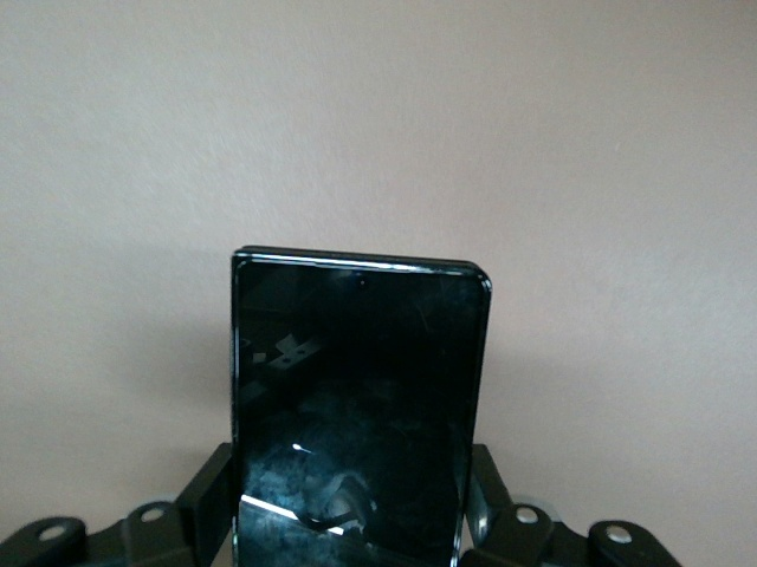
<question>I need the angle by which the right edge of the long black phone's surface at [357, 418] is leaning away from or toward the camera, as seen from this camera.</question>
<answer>7° toward.</answer>
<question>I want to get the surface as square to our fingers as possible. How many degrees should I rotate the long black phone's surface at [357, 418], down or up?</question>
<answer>Turn it 4° up.</answer>
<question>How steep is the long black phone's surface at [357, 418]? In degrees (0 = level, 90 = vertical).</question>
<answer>12°.</answer>
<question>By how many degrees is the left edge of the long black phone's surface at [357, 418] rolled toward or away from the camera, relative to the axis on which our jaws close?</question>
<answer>4° away.</answer>
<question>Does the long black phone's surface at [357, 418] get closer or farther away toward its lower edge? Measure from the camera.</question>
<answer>Farther away.</answer>
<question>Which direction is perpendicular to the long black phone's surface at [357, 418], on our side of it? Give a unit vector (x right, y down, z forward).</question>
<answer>[-0.07, 0.15, -0.99]</answer>
